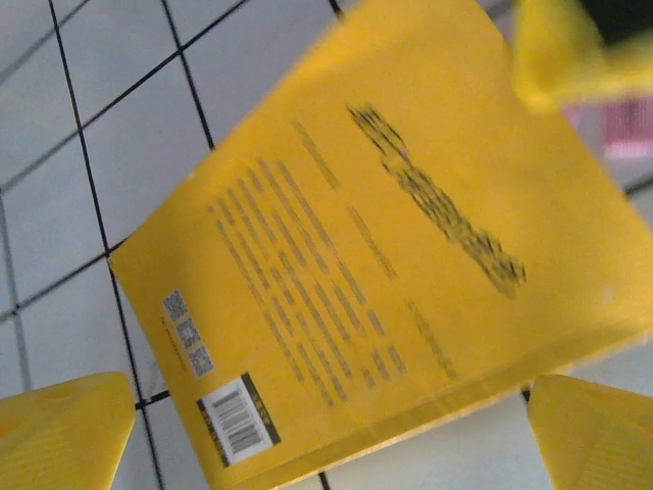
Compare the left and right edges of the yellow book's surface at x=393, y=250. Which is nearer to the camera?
right

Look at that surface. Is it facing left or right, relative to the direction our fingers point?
left

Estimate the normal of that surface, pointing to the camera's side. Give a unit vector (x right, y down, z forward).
(-0.46, 0.13, -0.88)

